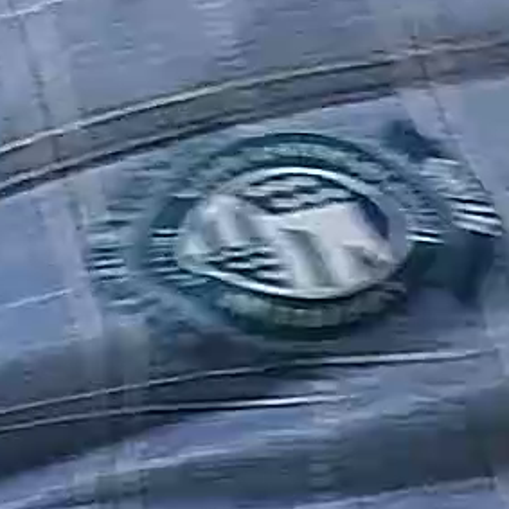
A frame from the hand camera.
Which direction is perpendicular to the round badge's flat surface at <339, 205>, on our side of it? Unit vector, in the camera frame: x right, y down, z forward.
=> x=-0.01, y=-0.64, z=-0.77
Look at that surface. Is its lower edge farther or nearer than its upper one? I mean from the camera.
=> Nearer
